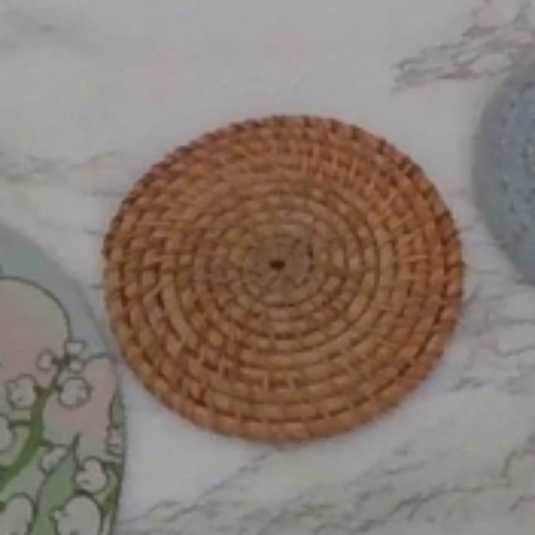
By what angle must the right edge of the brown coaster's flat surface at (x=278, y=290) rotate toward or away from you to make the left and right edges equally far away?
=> Turn it 2 deg away from me.
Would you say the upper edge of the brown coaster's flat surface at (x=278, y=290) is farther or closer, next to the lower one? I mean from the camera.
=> Farther.
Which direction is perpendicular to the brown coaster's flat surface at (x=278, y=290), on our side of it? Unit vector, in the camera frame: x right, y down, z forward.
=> [-0.04, -0.46, -0.89]
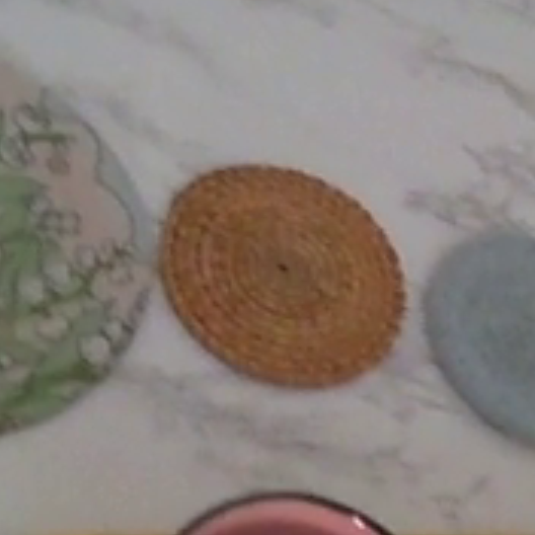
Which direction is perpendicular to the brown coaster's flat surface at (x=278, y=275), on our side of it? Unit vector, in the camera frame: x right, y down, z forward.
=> [0.32, -0.54, -0.78]
